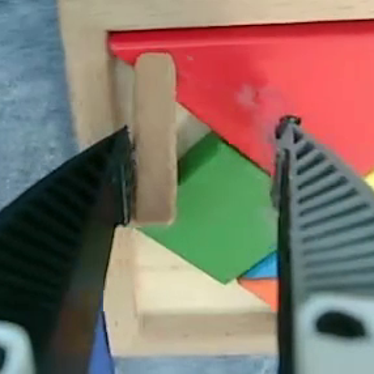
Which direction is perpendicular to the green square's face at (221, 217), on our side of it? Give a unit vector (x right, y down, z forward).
(0.02, 0.66, -0.75)

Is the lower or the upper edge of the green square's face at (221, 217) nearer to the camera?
upper

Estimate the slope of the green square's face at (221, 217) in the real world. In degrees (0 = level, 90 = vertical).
0 degrees

